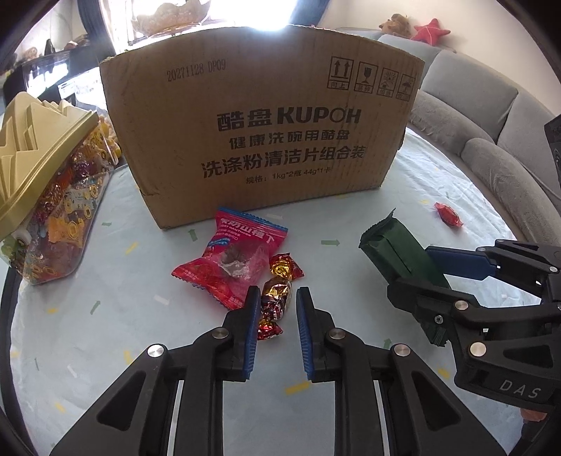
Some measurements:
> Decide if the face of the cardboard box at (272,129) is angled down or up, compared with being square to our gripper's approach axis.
Down
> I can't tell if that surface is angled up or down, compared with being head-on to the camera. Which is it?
Down
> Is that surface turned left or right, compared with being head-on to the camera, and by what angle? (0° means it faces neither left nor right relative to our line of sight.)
17° right
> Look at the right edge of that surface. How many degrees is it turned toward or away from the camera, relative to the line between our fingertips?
16° away
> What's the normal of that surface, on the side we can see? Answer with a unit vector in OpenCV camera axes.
x=0.29, y=0.76, z=-0.58
